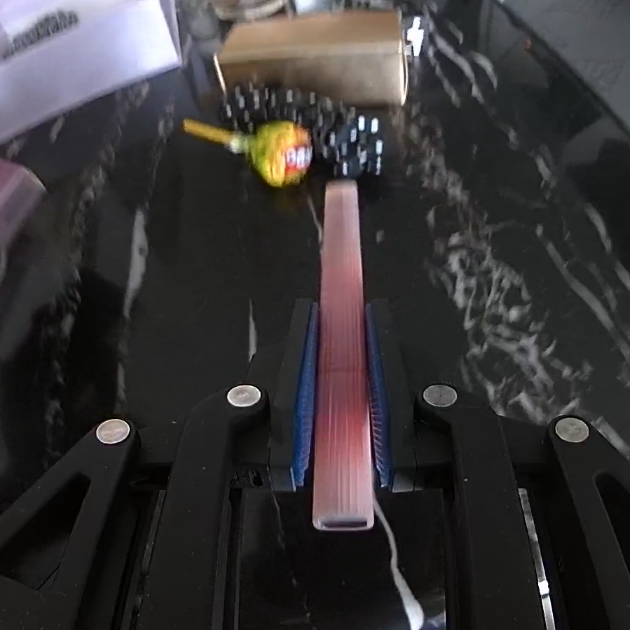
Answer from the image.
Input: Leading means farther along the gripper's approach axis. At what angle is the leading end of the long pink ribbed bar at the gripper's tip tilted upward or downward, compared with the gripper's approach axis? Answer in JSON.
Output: {"direction": "up", "degrees": 31}
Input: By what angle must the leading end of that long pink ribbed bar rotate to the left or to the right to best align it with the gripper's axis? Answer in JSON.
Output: {"turn": "left", "degrees": 1}
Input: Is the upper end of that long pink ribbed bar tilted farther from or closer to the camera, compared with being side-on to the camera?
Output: Farther
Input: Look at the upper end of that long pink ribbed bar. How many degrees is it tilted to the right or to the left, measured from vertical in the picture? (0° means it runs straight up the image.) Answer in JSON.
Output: {"direction": "right", "degrees": 1}
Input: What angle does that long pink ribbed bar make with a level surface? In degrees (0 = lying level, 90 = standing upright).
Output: 3°
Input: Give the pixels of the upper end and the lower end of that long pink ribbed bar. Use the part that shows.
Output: (343, 181) and (339, 530)
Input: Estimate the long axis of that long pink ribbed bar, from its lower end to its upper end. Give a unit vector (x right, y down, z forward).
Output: x=0.05, y=-0.88, z=0.48
